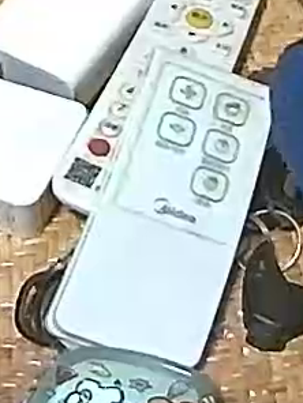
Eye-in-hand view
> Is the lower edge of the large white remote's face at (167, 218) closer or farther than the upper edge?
closer
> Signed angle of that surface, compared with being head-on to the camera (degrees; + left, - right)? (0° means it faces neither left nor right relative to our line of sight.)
-19
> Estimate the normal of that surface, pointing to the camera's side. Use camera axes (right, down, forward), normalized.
(0.30, -0.30, -0.90)
